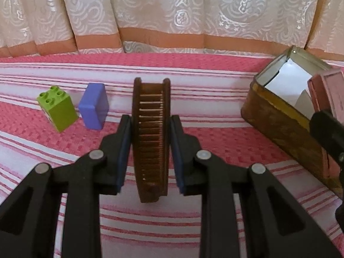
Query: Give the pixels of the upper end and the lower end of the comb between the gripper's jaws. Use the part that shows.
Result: (152, 77) and (150, 203)
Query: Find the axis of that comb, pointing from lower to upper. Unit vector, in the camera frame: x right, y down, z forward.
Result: (0.01, -0.98, -0.18)
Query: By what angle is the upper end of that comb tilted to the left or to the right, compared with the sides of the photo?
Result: 1 degree right
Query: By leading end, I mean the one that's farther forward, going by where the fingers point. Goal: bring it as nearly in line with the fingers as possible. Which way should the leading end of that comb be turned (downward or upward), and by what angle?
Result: turn it 68 degrees down
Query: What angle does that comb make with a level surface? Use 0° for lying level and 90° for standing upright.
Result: 48 degrees
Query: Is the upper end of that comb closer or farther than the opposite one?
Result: closer
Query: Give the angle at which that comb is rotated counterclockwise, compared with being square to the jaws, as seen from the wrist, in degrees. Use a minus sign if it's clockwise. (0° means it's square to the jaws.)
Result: 0
